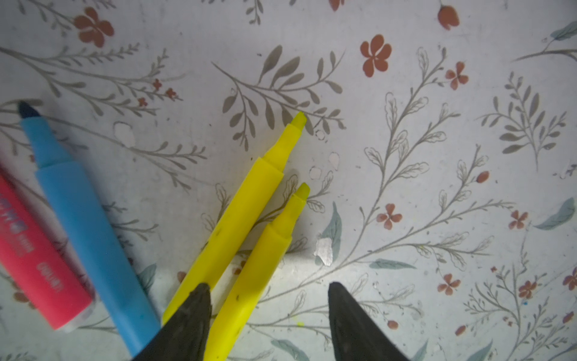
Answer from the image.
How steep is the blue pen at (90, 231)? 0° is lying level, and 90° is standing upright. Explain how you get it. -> Ends: upper (24, 101); lower (148, 344)
Axis, lower to upper (right, down, forward): (-0.29, -0.93, -0.23)
Up: (0.16, 0.20, -0.97)
Result: 1 degree
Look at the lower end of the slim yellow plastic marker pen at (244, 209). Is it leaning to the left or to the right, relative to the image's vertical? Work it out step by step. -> Ends: lower (168, 327); upper (304, 114)
Result: To the left
